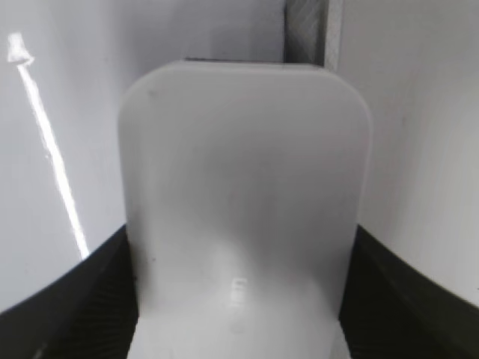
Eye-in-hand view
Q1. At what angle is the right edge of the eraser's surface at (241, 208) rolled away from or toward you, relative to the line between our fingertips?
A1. toward by 1 degree

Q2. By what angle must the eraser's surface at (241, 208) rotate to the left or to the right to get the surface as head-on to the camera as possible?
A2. turn it left by 1 degree

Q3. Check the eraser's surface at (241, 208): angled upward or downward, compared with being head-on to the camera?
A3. down

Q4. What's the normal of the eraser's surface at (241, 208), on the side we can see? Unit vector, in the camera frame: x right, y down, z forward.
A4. x=0.01, y=0.37, z=-0.93

